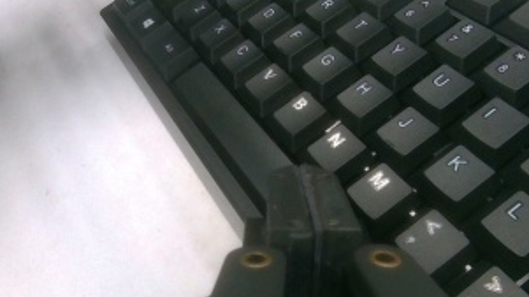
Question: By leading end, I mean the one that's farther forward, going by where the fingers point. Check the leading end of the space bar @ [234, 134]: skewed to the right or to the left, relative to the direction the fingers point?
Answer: to the left

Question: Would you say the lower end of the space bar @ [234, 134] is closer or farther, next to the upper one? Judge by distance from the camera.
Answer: closer

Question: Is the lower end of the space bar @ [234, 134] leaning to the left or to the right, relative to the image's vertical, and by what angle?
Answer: 37° to the right

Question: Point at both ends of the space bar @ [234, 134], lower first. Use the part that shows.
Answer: [280, 195] and [185, 71]

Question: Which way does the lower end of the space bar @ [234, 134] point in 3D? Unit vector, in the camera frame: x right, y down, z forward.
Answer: (0.52, 0.64, -0.56)

